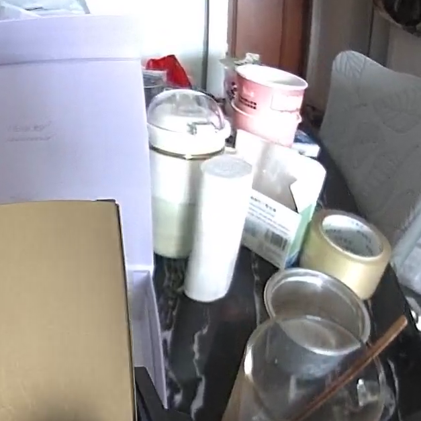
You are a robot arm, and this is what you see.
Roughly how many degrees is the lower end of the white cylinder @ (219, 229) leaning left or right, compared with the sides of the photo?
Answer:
Left by 11 degrees.
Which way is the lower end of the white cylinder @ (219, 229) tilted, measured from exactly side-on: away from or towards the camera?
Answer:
Away.
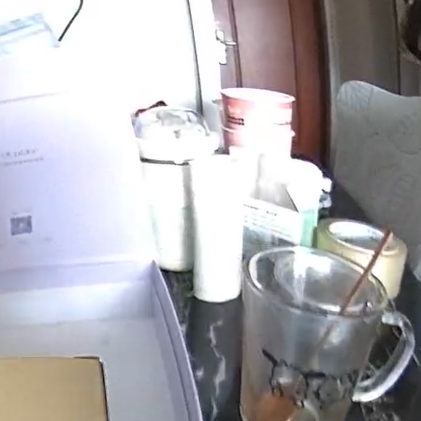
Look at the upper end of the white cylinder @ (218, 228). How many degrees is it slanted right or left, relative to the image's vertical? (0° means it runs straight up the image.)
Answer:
Right by 2 degrees.
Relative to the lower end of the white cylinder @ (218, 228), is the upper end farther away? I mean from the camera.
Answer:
No.
